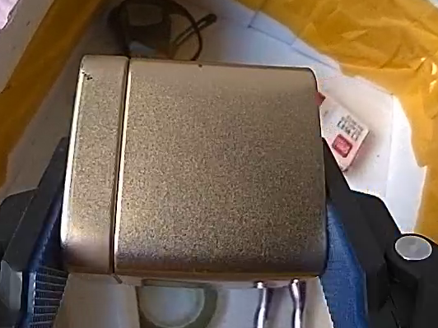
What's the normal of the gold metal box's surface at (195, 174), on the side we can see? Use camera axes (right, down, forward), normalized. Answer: (0.14, -0.25, -0.96)
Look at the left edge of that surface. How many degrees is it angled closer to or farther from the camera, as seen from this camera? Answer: Closer by 6°.
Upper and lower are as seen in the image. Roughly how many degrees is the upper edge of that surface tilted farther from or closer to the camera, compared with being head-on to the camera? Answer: Farther by 13°.
